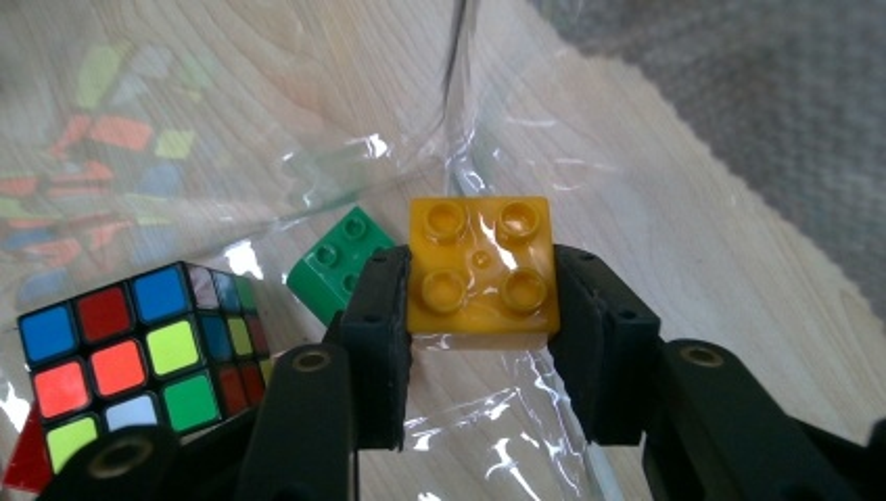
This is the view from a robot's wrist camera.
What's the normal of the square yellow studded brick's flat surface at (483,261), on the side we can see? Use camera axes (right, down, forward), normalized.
x=-0.07, y=-0.37, z=-0.93
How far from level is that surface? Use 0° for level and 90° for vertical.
14 deg.
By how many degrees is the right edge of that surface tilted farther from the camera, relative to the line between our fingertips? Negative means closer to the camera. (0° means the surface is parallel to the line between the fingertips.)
-4
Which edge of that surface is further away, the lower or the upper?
Upper.
